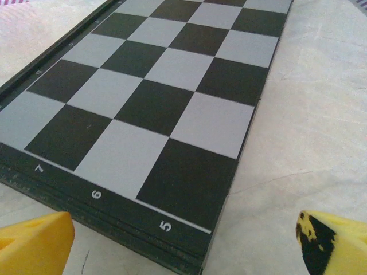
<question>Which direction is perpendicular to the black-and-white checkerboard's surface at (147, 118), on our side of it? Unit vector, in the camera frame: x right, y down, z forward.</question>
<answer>(-0.06, -0.57, -0.82)</answer>
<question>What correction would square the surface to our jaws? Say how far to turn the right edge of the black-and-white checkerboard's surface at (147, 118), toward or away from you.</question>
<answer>turn it away from me by 3°</answer>
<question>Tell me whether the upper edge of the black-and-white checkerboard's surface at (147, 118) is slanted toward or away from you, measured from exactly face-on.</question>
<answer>away from me</answer>
